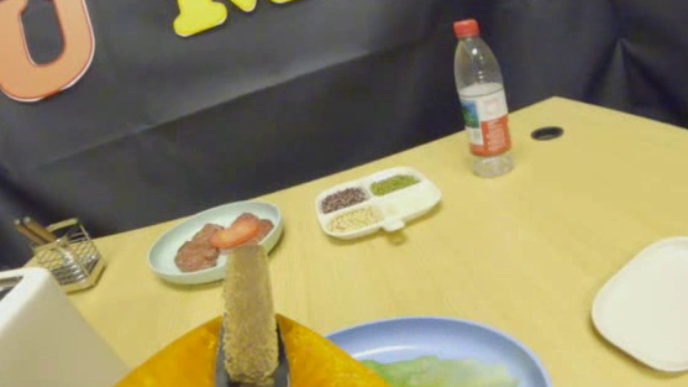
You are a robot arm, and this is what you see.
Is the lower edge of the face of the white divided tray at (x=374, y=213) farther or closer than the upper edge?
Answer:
Closer.
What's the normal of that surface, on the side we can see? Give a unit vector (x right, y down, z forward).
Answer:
(-0.29, -0.85, -0.43)
